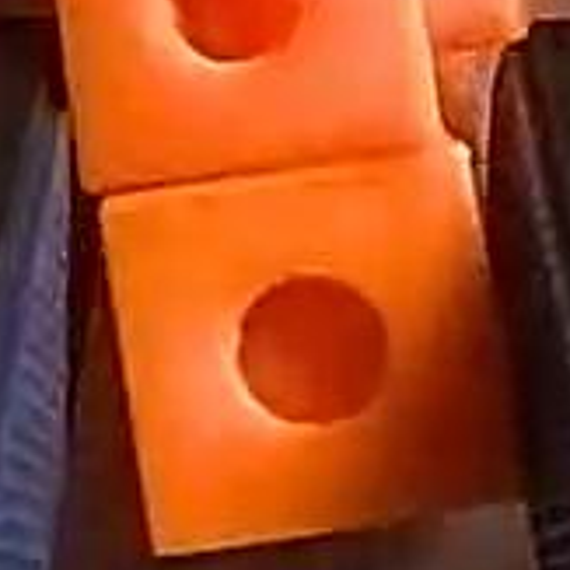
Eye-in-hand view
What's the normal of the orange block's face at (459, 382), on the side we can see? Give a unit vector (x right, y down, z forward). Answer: (0.05, 0.02, -1.00)
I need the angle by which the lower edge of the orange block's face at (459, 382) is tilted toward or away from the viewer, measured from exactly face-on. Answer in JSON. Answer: {"direction": "away", "degrees": 4}
